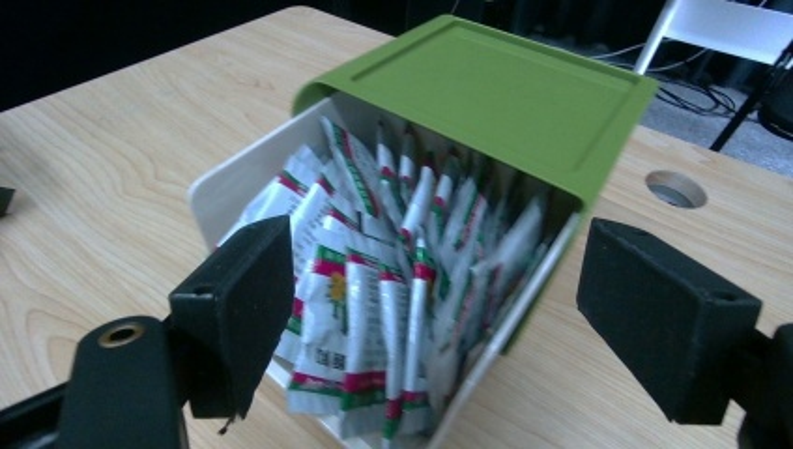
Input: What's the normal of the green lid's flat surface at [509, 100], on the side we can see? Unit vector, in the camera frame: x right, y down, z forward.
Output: x=0.05, y=-0.70, z=-0.71
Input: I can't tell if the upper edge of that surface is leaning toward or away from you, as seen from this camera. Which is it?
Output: away
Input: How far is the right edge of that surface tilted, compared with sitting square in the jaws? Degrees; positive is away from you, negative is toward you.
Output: 2
